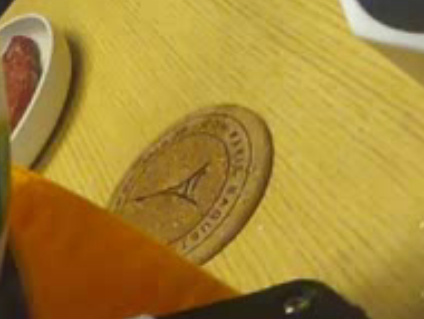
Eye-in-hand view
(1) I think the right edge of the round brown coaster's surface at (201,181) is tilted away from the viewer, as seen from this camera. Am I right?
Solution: no
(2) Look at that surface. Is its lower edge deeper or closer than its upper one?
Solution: closer
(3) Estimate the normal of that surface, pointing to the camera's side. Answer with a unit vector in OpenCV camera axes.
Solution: x=-0.66, y=-0.44, z=-0.61
